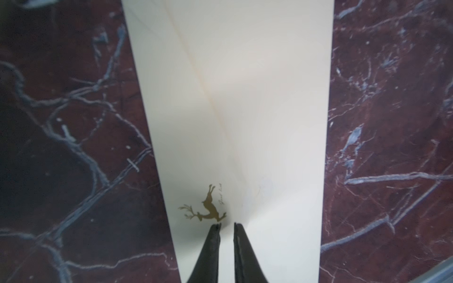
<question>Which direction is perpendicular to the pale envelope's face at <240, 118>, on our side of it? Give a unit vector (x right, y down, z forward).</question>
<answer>[0.16, 0.24, -0.96]</answer>
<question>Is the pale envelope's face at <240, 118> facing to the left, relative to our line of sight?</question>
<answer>no</answer>
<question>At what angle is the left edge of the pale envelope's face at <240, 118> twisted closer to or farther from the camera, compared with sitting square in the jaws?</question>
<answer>9° closer to the camera</answer>
